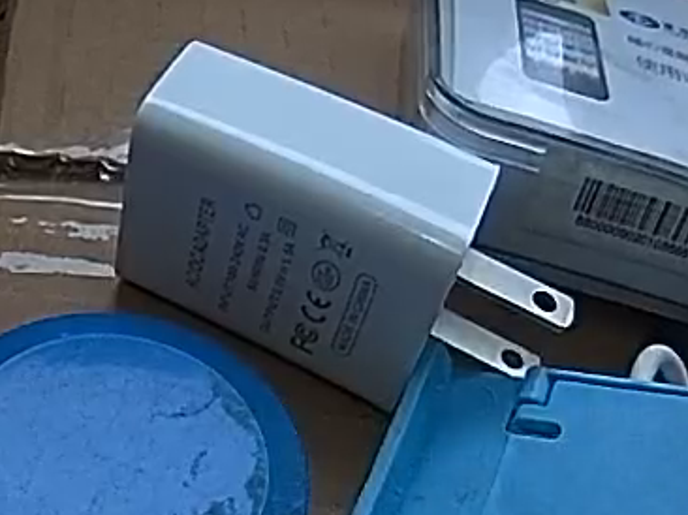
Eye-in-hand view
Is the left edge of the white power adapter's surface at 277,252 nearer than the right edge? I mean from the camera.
no
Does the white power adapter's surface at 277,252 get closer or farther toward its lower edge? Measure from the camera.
farther
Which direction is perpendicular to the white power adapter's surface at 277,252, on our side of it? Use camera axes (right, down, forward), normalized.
x=-0.33, y=0.54, z=-0.77
